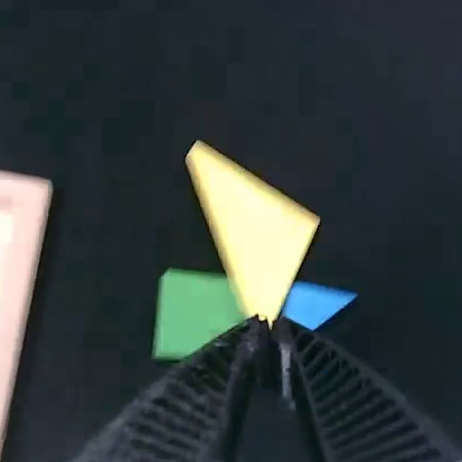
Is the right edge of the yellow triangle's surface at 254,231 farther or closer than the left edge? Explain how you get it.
Normal (right, down, forward): x=0.22, y=-0.35, z=-0.91
Result: Farther.
